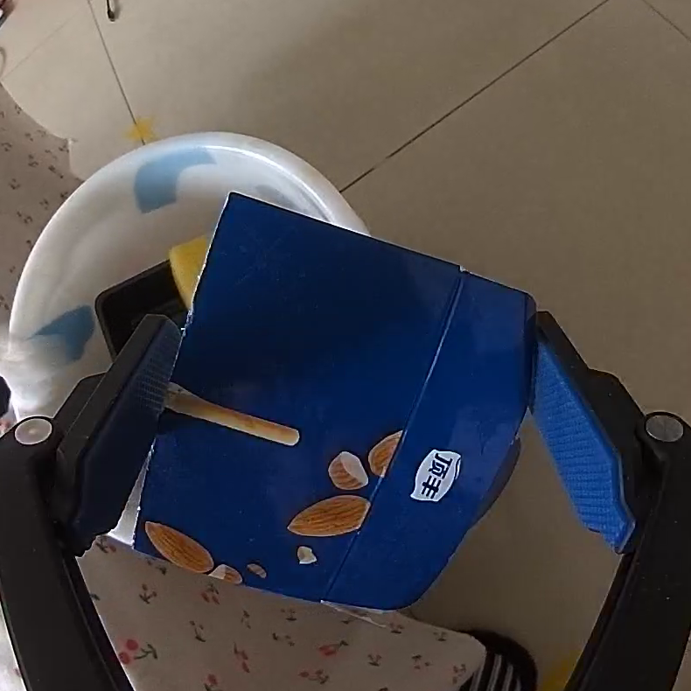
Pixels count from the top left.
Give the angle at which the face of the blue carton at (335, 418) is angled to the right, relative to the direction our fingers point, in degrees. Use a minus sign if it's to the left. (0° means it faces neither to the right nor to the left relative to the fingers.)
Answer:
5
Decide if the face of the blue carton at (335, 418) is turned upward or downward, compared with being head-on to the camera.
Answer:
Down
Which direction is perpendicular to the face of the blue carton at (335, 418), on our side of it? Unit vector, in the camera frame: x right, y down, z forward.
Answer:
[0.07, 0.16, -0.98]
